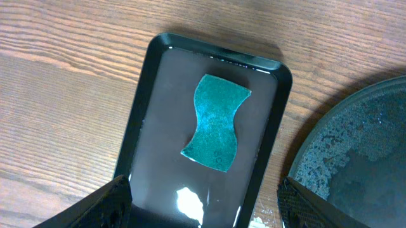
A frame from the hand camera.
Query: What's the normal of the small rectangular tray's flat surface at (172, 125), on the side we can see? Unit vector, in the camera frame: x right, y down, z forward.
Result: [-0.08, 0.02, -1.00]
